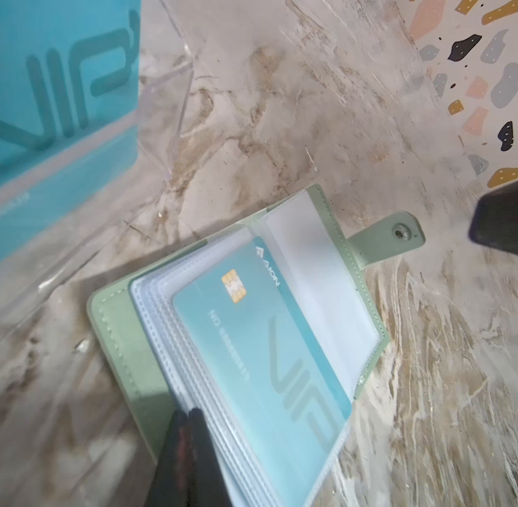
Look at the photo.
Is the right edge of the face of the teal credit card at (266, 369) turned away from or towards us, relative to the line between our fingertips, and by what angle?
31° away
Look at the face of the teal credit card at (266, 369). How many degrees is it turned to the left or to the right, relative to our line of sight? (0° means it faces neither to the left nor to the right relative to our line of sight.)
47° right
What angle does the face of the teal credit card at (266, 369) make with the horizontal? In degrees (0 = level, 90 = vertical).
2°
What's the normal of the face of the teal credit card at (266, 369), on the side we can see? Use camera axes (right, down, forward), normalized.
[0.71, -0.31, -0.63]
